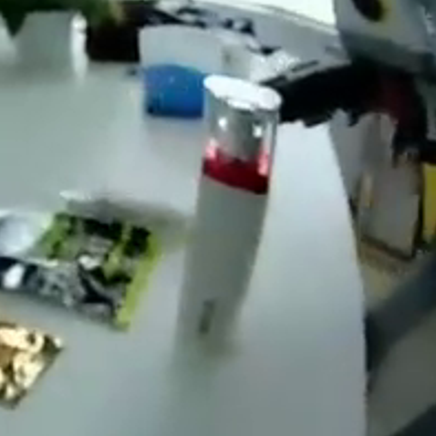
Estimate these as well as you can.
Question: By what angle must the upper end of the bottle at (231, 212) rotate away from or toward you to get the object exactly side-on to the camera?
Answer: turn it away from me by 24°

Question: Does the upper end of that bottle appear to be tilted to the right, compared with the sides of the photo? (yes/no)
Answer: yes

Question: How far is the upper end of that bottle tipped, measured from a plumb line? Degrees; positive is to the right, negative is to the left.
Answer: 0

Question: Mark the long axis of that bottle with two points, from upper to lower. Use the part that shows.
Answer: (246, 80) and (201, 343)

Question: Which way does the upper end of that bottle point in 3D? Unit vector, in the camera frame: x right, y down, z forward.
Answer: (0.21, -0.90, -0.39)

